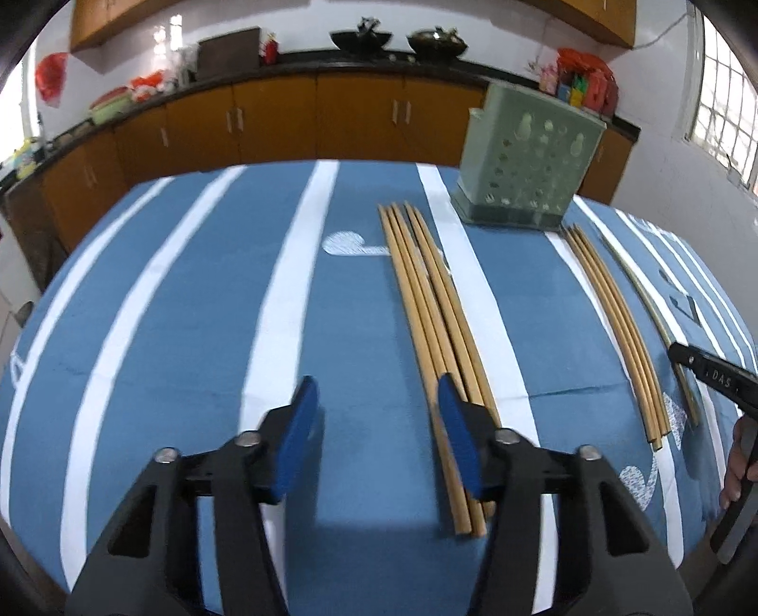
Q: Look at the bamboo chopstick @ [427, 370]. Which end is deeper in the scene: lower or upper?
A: the upper end
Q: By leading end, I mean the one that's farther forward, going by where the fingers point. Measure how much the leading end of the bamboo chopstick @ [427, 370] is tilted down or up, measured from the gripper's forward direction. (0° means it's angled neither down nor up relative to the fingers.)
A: 34° up
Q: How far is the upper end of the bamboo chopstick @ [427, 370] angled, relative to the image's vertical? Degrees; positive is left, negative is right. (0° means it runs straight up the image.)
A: 13
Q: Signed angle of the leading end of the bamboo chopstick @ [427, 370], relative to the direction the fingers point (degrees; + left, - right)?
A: 8
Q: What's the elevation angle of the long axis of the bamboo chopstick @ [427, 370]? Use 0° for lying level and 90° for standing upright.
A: 0°
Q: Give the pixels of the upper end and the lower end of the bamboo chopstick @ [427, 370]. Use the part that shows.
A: [384, 205] and [461, 535]
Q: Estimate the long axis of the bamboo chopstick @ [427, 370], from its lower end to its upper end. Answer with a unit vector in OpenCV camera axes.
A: x=-0.12, y=-0.75, z=0.65
